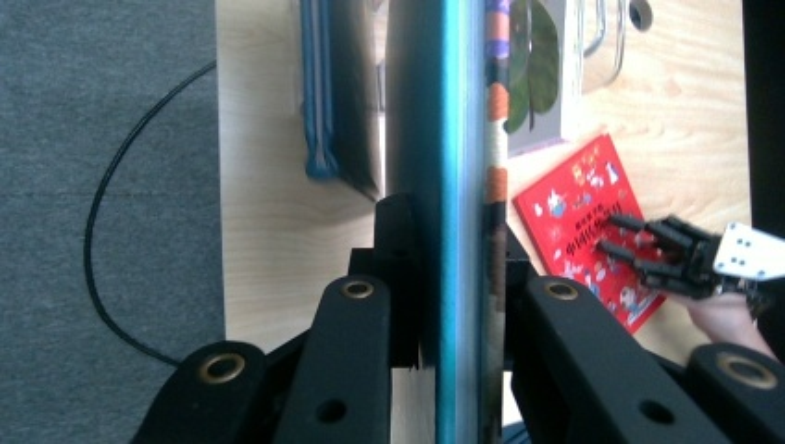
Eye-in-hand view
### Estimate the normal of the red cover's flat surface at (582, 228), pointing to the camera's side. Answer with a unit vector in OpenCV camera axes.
x=0.39, y=-0.04, z=-0.92

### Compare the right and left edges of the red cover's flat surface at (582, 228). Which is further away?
Right.

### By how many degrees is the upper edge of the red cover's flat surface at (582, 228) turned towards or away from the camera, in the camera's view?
2° away.

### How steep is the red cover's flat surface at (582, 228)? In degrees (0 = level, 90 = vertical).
1°.

